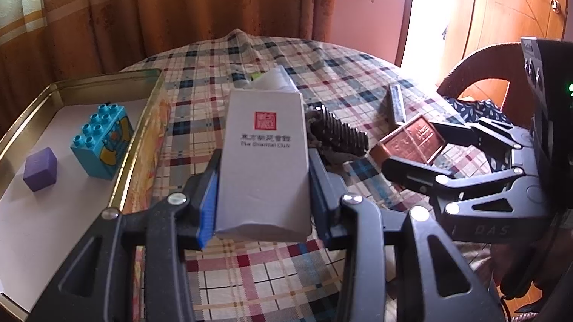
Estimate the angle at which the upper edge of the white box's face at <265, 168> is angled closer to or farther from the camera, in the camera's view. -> farther by 21 degrees
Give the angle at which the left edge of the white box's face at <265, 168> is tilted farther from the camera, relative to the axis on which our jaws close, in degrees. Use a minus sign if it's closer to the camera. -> -3
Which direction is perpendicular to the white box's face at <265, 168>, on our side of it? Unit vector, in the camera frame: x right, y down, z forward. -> [0.15, -0.38, -0.91]
